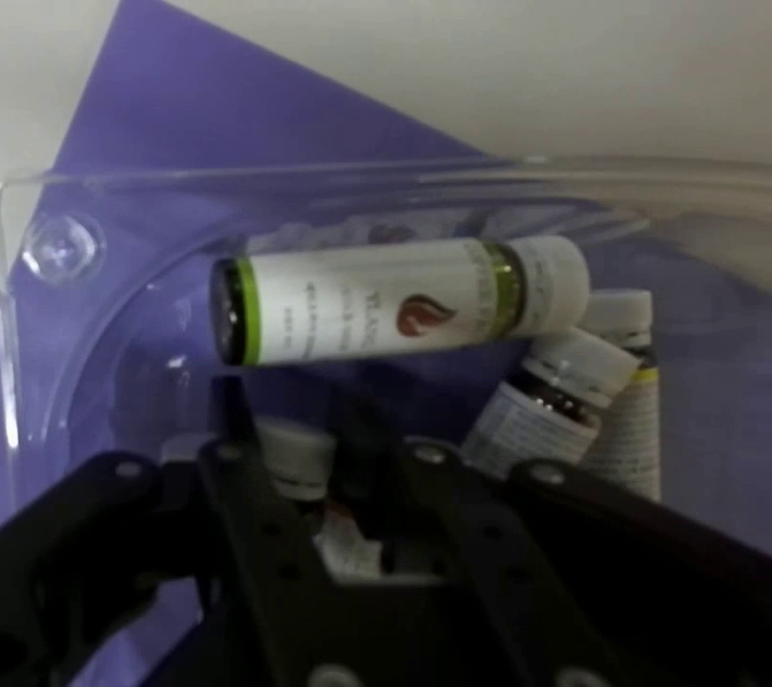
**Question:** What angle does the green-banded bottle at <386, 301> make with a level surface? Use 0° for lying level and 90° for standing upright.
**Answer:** 1 deg.

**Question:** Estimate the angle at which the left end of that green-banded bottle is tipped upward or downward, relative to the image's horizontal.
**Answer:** 5 deg down.

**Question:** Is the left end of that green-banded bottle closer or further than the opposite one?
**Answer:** Closer.

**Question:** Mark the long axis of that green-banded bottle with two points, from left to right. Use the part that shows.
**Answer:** <211, 318> and <590, 282>

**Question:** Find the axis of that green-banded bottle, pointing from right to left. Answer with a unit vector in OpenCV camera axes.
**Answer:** x=-0.92, y=0.09, z=-0.39

